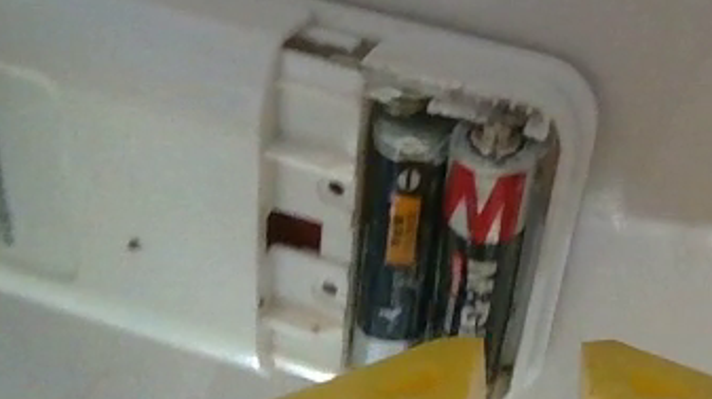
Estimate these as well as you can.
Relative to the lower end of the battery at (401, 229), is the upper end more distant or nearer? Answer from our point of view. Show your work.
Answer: Ends: upper (410, 98); lower (391, 366)
Axis, lower to upper (right, down, forward): x=0.03, y=-0.82, z=-0.57
Result: Nearer.
